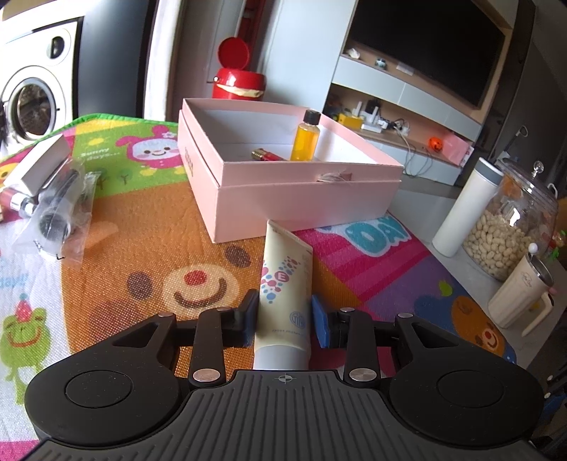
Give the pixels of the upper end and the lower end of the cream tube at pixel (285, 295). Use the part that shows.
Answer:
(288, 221) and (282, 370)
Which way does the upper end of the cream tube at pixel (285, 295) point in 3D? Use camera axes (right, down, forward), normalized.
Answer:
(0.03, -0.53, 0.85)
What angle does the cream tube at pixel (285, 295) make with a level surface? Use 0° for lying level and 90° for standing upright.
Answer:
6 degrees
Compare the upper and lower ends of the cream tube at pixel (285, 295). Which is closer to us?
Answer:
lower
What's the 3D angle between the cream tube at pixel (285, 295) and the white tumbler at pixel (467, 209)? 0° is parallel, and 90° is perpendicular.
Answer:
83 degrees
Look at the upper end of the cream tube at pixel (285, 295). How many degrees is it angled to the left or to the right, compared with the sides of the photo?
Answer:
2 degrees right
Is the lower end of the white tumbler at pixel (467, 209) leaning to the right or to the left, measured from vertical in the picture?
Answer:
left
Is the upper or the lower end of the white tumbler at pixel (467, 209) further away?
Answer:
lower
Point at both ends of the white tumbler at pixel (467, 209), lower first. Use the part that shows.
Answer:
(439, 252) and (492, 164)
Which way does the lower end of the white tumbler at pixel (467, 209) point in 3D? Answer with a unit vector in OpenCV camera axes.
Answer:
(-0.20, 0.75, 0.63)
